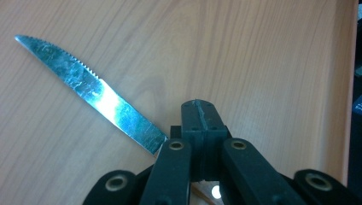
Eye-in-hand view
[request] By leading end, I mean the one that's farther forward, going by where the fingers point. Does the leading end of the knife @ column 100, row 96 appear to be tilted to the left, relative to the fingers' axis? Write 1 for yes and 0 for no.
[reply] 1
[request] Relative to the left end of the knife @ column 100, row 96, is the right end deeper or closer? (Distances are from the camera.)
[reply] Closer
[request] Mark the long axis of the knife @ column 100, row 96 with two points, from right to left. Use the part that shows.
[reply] column 159, row 147 and column 22, row 30
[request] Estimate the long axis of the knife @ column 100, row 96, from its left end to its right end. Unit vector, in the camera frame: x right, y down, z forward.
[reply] [0.77, 0.63, -0.08]
